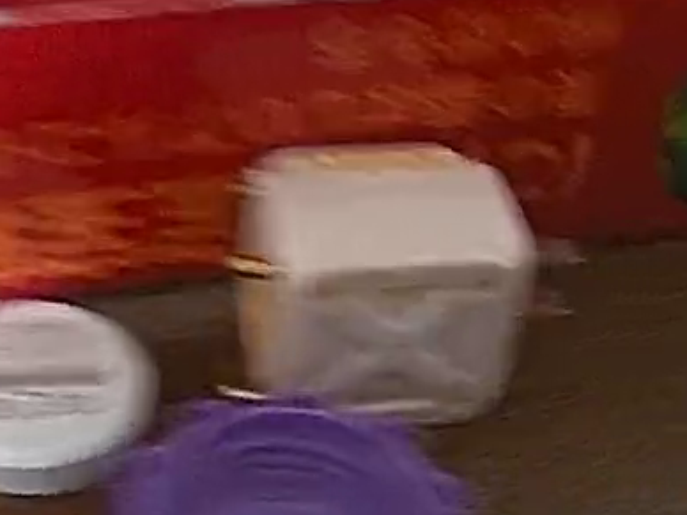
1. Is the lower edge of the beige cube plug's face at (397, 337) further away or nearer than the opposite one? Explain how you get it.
Normal (right, down, forward): (0.21, 0.61, -0.77)
Result: further away
